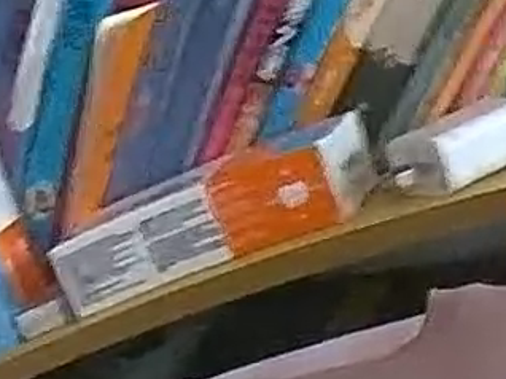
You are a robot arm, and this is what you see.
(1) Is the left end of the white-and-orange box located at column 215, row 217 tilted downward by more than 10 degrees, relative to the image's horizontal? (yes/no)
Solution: Yes.
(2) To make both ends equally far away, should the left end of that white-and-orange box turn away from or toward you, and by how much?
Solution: Turn it toward me by 26 degrees.
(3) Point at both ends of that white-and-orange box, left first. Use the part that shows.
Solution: column 58, row 281 and column 375, row 163
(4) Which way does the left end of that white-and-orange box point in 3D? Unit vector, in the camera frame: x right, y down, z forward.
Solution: [-0.87, 0.28, 0.40]
